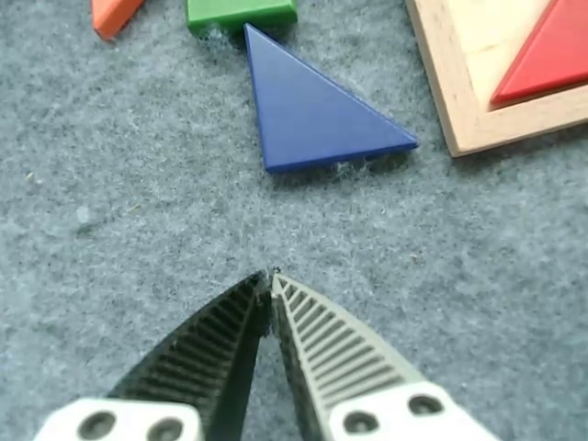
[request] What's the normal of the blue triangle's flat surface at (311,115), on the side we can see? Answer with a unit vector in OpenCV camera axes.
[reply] x=-0.09, y=-0.06, z=-0.99
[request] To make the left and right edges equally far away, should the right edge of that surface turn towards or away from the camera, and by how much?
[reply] Turn it away from the camera by 3 deg.
